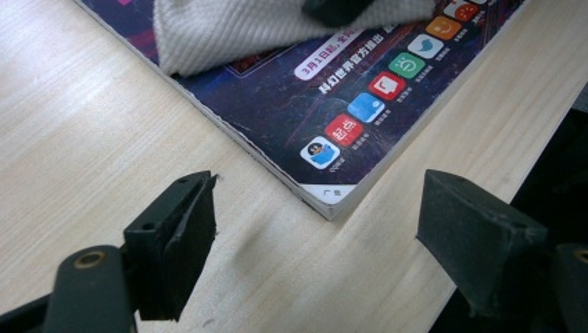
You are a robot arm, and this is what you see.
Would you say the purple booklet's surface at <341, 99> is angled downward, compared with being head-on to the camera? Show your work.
Normal (right, down, forward): [-0.13, -0.44, -0.89]
Result: no
